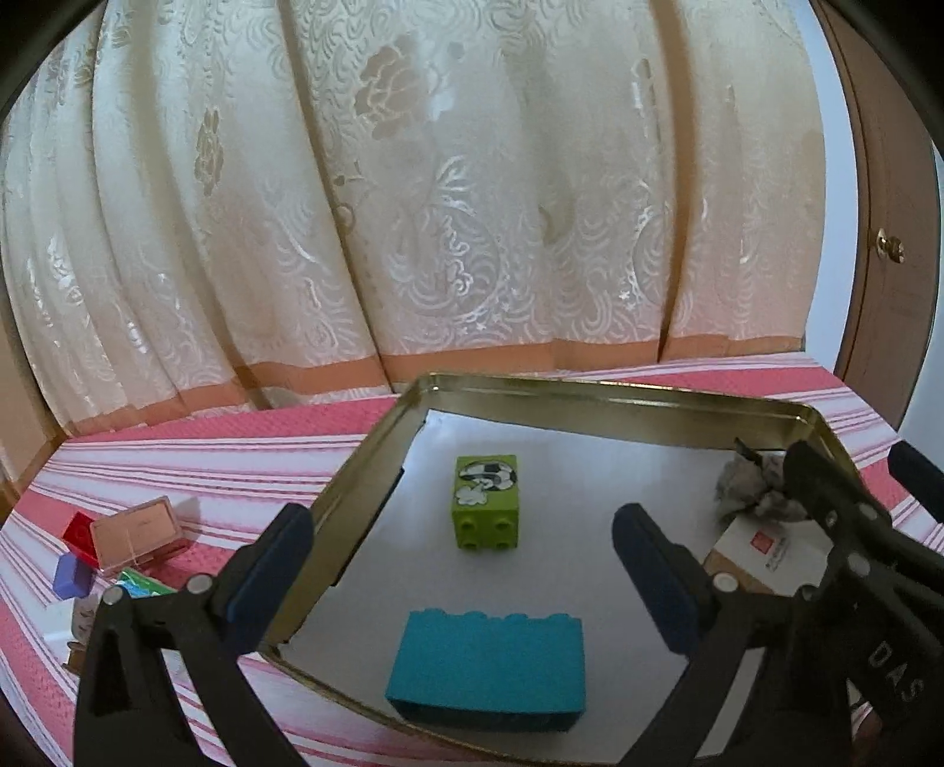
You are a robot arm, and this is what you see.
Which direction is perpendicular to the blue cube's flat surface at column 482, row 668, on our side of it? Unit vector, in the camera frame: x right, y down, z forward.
[-0.05, -0.93, -0.36]
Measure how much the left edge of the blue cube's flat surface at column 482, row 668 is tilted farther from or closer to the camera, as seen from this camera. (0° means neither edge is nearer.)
1 degree farther from the camera
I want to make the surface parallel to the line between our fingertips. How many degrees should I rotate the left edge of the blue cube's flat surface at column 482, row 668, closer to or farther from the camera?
turn it 4 degrees closer to the camera
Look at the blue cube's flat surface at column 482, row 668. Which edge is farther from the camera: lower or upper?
the upper edge
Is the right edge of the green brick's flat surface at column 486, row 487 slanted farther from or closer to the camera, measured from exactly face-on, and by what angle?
3 degrees closer to the camera
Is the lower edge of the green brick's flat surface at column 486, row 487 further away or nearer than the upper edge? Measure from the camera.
nearer
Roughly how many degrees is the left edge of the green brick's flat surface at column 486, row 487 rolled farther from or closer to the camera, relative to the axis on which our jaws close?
6 degrees farther from the camera
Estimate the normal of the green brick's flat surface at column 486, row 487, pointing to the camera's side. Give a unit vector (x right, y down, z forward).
[-0.07, -0.86, -0.51]
